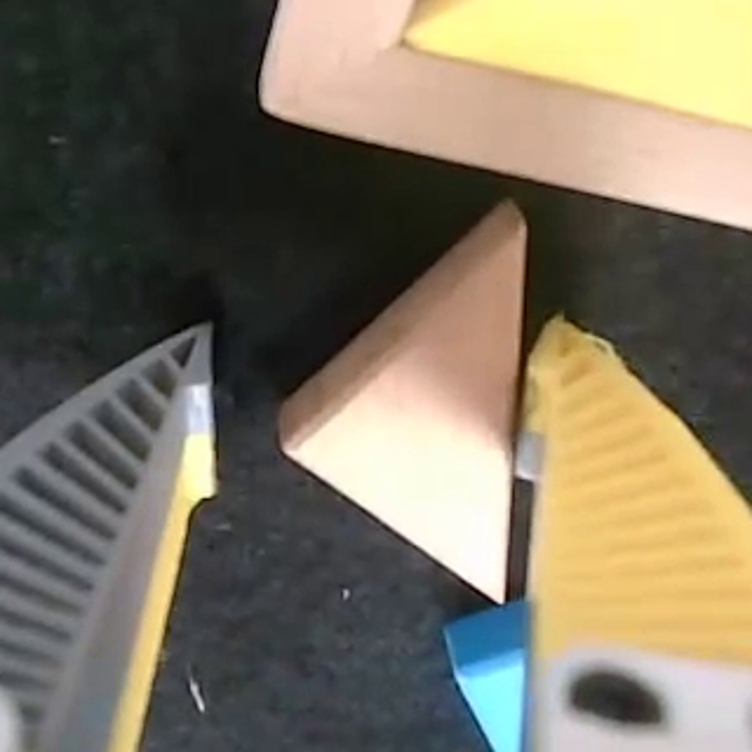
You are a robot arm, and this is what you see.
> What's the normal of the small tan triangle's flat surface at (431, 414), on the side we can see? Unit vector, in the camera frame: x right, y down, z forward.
[0.16, 0.58, -0.80]
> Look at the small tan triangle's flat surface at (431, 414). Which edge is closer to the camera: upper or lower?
The upper edge
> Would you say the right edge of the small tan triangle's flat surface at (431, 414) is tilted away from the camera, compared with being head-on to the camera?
Yes
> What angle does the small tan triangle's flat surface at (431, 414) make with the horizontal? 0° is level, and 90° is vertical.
5°
